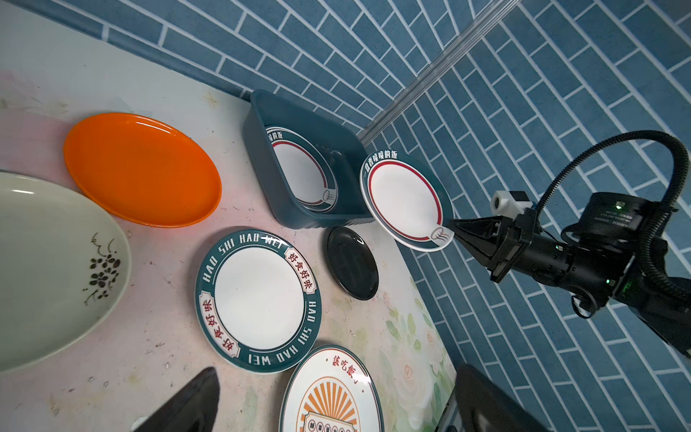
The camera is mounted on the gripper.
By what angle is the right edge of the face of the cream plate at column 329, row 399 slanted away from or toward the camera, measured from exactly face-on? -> away by 41°
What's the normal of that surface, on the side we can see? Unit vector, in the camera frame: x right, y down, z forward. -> (0.70, -0.46, -0.55)
